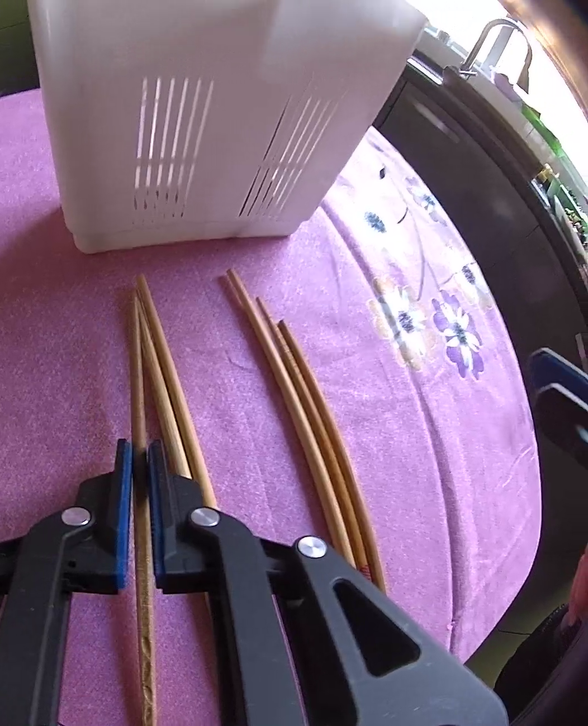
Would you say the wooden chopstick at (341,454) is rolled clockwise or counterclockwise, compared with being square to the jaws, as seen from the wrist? Counterclockwise
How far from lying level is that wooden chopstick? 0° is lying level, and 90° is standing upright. 1 deg
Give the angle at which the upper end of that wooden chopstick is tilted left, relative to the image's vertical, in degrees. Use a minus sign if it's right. 20
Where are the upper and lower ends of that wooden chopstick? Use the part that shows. (281,320) and (381,593)
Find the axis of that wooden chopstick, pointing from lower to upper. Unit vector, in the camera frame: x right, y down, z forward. (-0.44, -0.89, 0.14)
